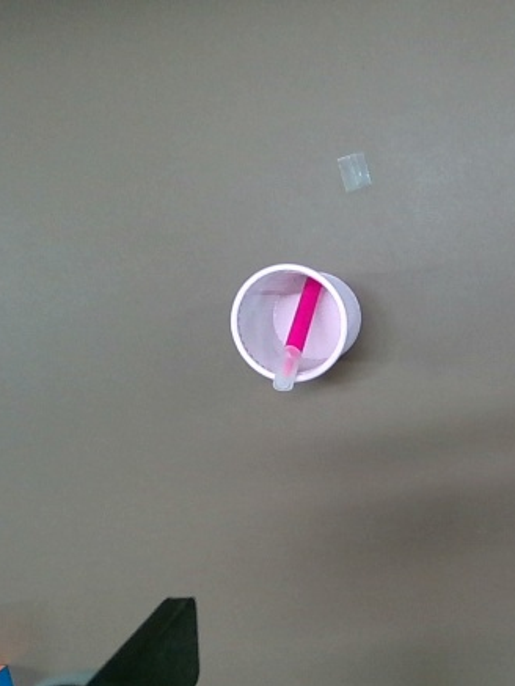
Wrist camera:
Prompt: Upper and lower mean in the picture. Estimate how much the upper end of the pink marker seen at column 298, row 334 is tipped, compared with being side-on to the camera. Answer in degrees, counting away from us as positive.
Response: 44

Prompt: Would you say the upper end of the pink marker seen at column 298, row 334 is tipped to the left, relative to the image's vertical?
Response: Nope.

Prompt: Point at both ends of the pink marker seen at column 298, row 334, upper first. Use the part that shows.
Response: column 315, row 278 and column 281, row 390

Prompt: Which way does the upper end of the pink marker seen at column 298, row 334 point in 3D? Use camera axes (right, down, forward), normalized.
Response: x=0.25, y=-0.71, z=0.66

